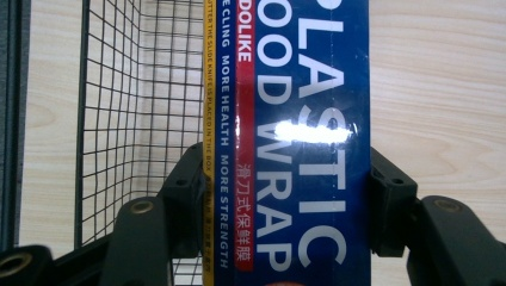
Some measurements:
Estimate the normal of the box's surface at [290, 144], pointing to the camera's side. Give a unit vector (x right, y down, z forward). (0.09, -0.03, -1.00)
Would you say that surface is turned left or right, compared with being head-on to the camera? Right.
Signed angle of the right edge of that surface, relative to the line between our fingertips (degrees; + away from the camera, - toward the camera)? 5
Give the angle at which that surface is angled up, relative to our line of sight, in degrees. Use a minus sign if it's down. 1
